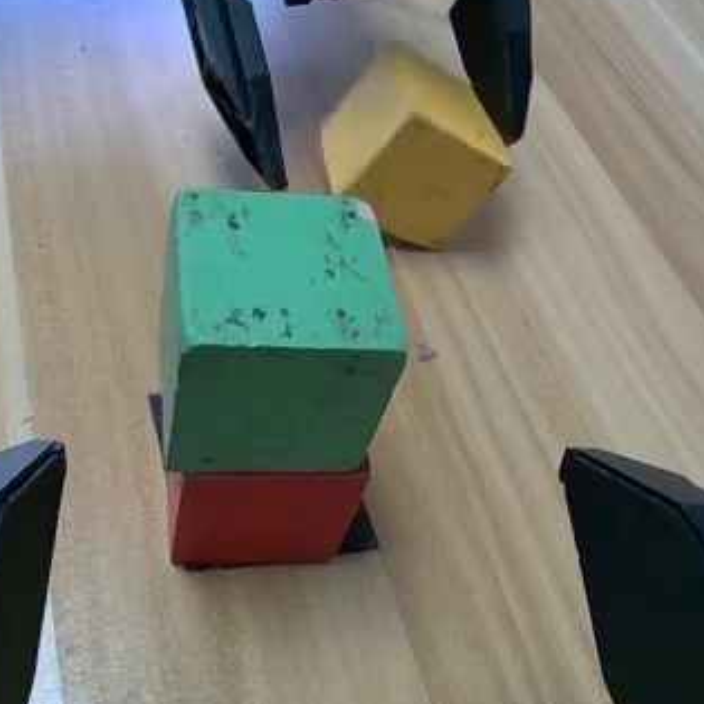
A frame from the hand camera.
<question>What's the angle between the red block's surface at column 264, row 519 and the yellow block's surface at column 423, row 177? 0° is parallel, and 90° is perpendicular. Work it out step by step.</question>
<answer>Normal (right, down, forward): (0.17, 0.75, -0.64)
Other normal: (0.07, 0.73, -0.68)
Result: 6 degrees</answer>
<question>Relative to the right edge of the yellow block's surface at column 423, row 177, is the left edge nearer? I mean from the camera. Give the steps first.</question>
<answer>Normal (right, down, forward): (0.07, 0.73, -0.68)
Result: yes</answer>
